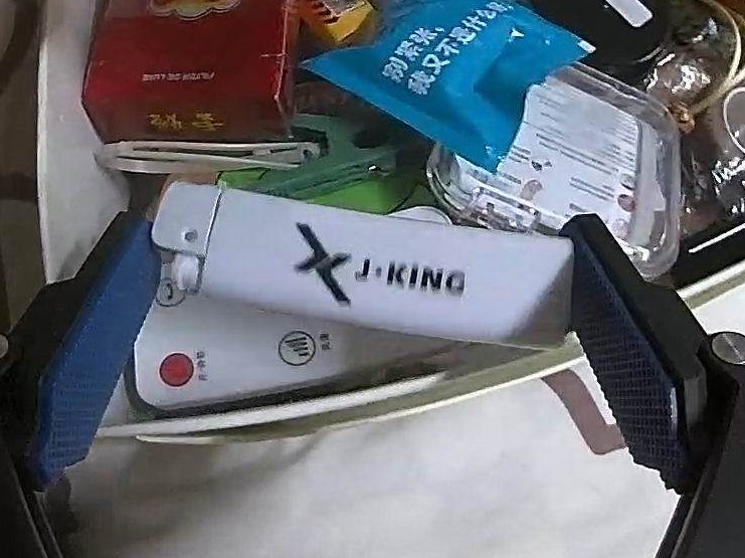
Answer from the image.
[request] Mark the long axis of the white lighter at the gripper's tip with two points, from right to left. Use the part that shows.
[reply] (573, 297) and (151, 226)
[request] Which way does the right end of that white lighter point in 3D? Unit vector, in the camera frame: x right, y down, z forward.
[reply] x=0.98, y=0.17, z=-0.05
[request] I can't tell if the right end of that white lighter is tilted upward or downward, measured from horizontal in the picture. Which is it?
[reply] downward
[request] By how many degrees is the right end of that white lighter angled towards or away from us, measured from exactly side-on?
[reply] 4 degrees towards us
